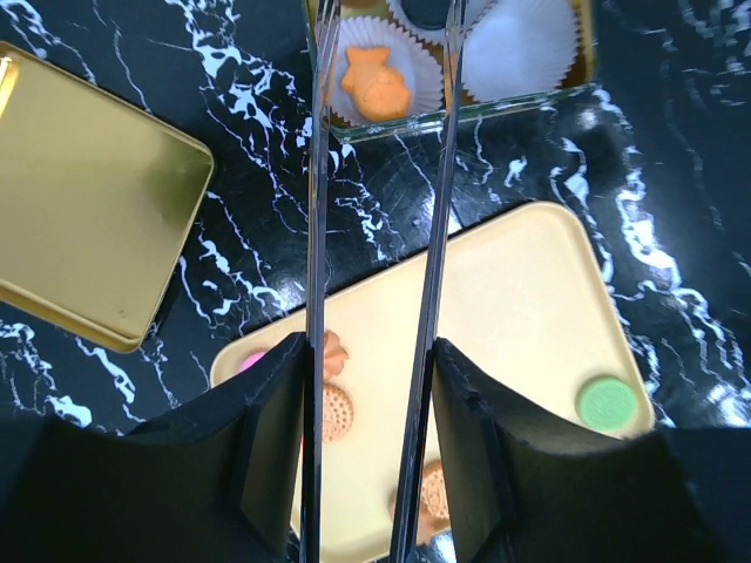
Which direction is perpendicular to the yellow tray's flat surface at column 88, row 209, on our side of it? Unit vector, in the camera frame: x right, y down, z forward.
(-0.02, 0.19, -0.98)
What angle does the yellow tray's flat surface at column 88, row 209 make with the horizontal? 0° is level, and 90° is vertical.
1°
